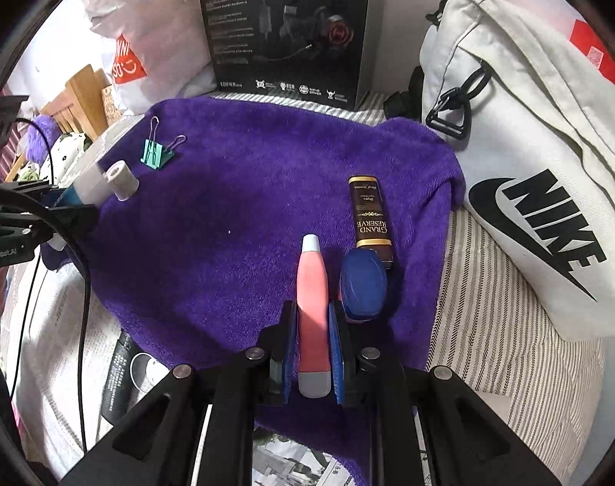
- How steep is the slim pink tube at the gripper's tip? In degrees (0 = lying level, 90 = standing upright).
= 5 deg
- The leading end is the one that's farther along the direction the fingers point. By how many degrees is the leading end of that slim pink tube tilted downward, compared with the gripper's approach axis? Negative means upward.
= -52
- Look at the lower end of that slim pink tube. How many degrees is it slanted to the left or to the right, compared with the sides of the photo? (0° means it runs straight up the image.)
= 1 deg to the right
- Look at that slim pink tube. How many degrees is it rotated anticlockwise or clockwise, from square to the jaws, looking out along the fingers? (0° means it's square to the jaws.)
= 2 deg anticlockwise
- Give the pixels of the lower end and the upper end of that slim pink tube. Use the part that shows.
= (314,398) and (311,234)
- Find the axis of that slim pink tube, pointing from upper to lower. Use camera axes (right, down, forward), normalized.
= x=0.01, y=0.92, z=-0.40
